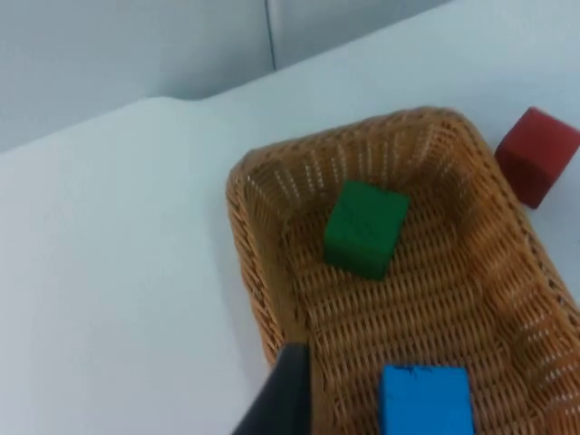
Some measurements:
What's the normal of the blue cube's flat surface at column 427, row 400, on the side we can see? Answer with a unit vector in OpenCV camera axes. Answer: (-0.06, -0.50, -0.86)
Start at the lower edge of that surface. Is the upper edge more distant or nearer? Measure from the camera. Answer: more distant
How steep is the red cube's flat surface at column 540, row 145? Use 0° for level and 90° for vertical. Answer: 3 degrees
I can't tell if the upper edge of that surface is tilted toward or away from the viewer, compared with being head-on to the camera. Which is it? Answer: away
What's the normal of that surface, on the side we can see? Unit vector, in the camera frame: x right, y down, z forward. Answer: (-0.08, -0.47, -0.88)
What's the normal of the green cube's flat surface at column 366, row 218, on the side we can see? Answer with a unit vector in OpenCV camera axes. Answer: (-0.08, -0.48, -0.87)
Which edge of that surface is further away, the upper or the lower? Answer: upper
